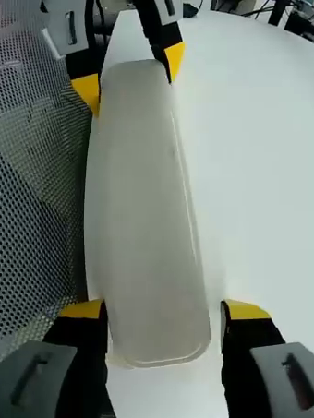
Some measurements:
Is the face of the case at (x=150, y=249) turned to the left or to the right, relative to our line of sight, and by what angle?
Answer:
left by 3 degrees
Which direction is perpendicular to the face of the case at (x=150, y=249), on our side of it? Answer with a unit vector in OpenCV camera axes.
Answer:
(-0.02, -0.24, -0.97)
